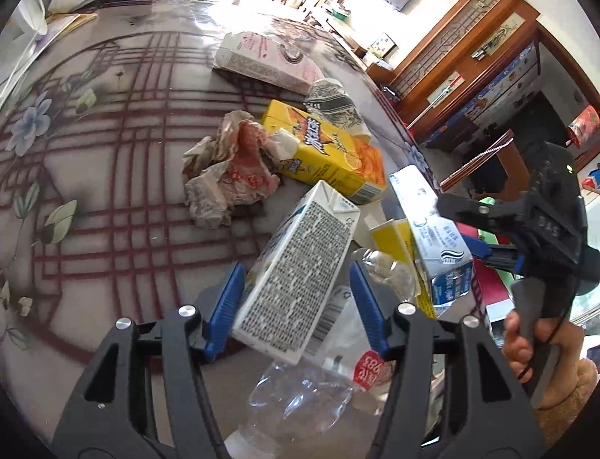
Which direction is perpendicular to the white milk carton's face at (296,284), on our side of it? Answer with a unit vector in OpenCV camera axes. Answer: (0.50, -0.31, -0.81)
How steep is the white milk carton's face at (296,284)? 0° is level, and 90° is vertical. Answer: 5 degrees
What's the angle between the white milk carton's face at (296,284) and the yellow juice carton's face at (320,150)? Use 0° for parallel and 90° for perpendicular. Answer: 4 degrees
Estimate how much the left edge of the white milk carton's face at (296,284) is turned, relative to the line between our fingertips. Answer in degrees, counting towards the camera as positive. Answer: 29
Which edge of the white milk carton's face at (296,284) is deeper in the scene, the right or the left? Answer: Right
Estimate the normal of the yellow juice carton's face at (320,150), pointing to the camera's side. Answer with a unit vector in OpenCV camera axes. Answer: (0.46, -0.37, -0.81)
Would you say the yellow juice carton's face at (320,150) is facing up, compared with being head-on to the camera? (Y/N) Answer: Y
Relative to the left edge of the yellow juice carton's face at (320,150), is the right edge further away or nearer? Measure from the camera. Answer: Further away
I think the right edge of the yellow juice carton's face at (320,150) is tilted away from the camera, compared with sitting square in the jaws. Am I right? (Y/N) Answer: Y
